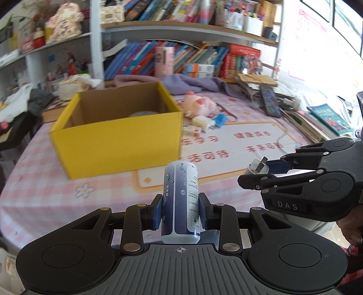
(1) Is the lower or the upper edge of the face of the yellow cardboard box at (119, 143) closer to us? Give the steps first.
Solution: Normal (right, down, forward): [0.29, 0.60, -0.75]
Result: The upper edge.
